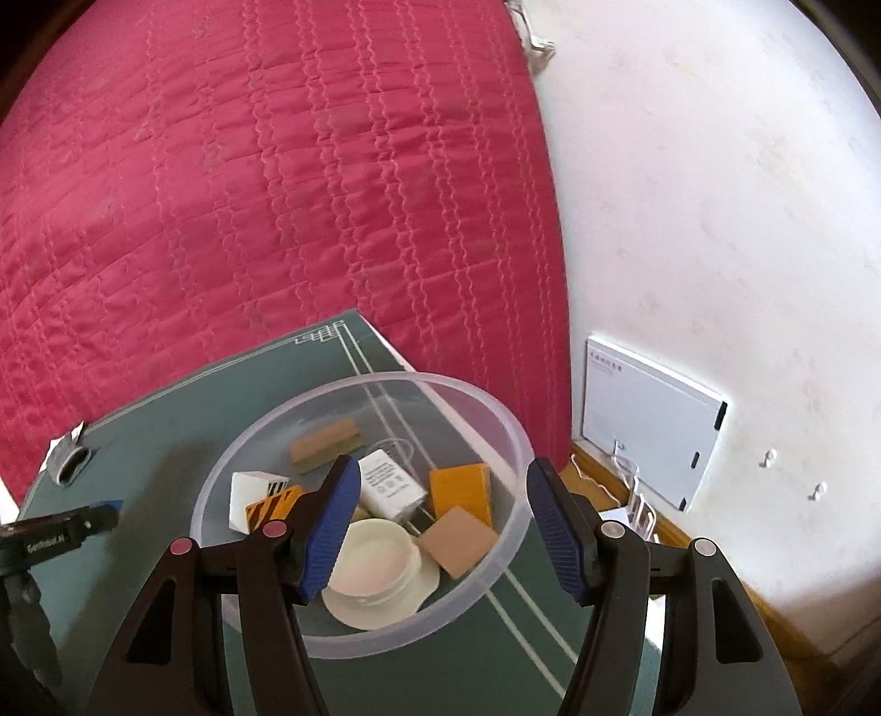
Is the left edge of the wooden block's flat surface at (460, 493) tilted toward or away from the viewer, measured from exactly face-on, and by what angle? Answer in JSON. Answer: {"direction": "away", "degrees": 7}
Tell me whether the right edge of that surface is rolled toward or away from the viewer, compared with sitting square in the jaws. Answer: toward
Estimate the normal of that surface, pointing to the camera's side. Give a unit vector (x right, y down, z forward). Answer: (-0.17, -0.36, -0.92)
